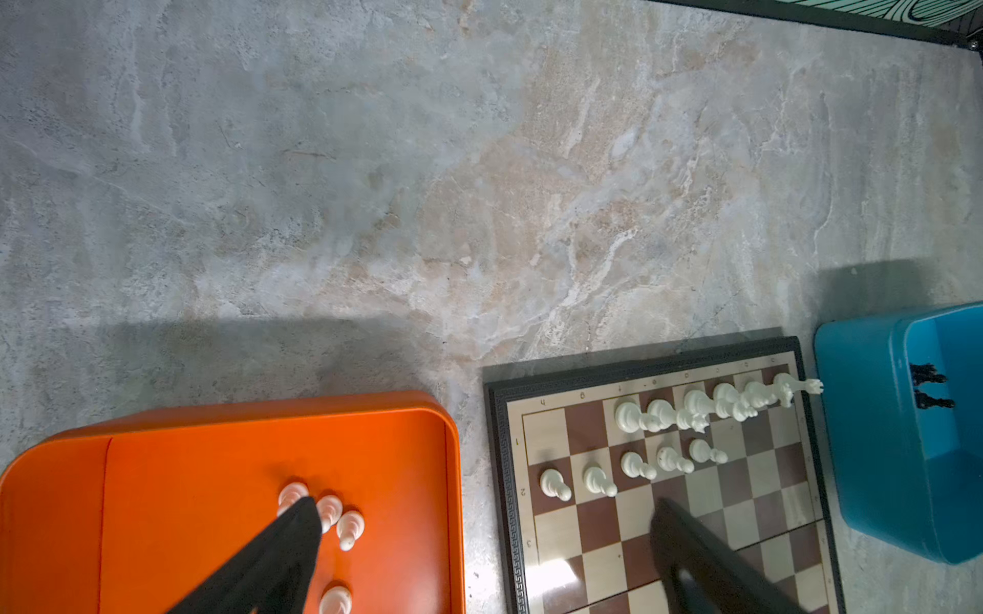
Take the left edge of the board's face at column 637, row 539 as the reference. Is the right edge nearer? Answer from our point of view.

no

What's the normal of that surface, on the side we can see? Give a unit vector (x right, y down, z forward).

(0.28, -0.12, -0.95)

